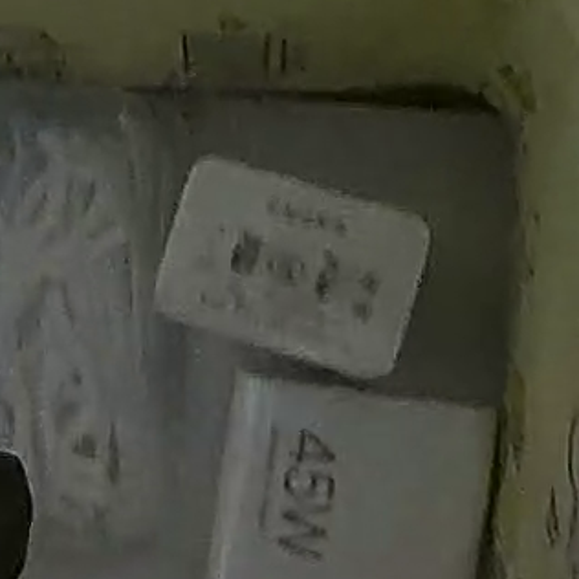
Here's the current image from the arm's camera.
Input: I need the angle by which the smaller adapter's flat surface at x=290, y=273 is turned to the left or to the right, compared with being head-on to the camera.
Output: left by 4°
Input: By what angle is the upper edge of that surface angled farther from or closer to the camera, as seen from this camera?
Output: farther by 2°
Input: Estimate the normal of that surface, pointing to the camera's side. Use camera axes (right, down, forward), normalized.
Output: [-0.08, -0.01, -1.00]
